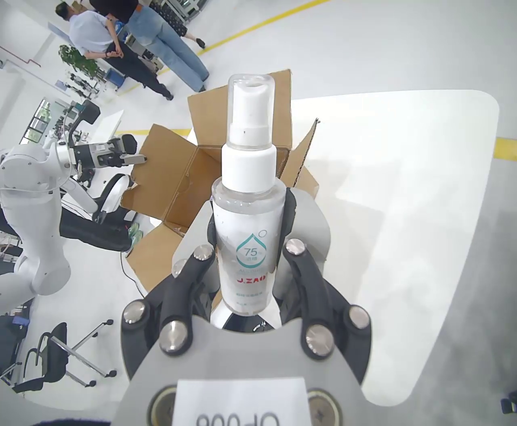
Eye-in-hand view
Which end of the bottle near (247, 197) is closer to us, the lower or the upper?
Upper
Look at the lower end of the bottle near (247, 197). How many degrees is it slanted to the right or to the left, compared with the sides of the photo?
Left by 1°
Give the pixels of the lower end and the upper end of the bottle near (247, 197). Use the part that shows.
(245, 315) and (250, 74)
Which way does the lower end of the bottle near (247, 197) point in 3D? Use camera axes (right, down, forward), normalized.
x=-0.04, y=0.93, z=0.38
